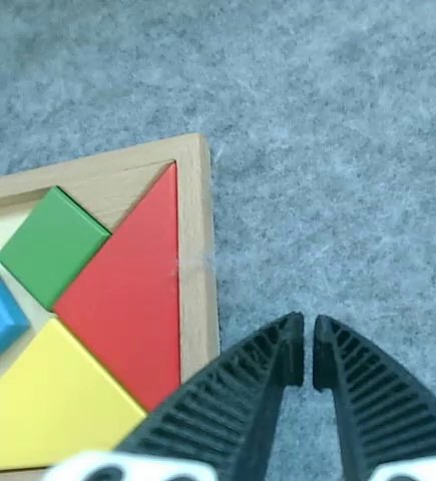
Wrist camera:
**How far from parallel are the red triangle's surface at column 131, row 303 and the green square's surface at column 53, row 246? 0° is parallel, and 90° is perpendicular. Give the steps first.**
Normal (right, down, forward): [-0.42, -0.26, -0.87]
Other normal: [-0.42, -0.25, -0.87]
Result: 1°

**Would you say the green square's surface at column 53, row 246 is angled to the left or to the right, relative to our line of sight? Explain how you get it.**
Normal (right, down, forward): [-0.42, -0.25, -0.87]
Result: left

